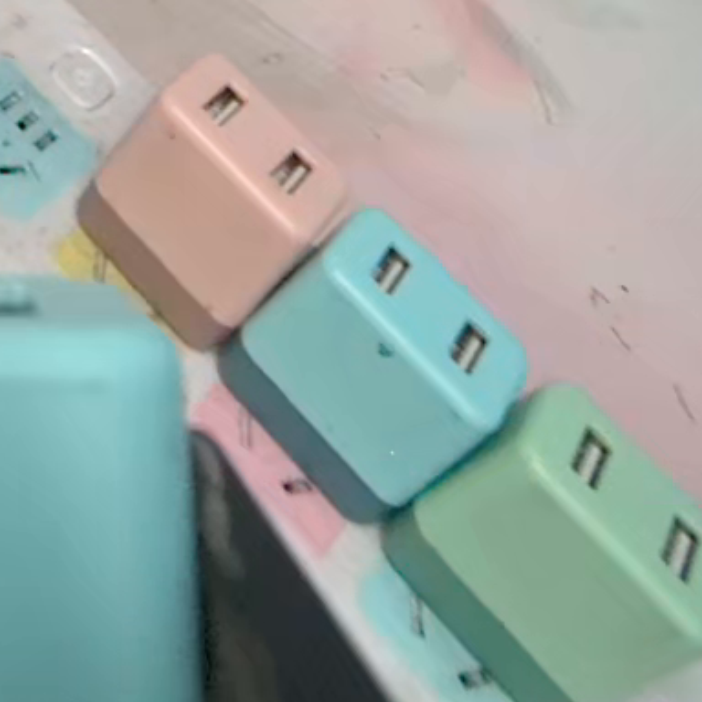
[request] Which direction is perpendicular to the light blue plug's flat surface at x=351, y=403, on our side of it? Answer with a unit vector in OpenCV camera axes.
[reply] [-0.43, 0.53, -0.73]
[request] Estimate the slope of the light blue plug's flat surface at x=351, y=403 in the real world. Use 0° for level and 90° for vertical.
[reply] 90°
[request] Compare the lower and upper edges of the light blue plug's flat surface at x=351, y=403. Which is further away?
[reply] Lower
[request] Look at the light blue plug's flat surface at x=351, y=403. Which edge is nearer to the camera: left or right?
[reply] Right
